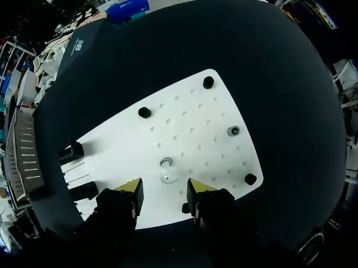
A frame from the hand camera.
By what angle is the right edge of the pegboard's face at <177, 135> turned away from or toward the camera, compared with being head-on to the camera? Toward by 6 degrees.
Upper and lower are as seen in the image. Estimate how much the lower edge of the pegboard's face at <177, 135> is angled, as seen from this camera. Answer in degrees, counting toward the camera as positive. 2
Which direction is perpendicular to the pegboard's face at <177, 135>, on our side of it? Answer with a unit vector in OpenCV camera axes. [-0.09, -0.04, -1.00]
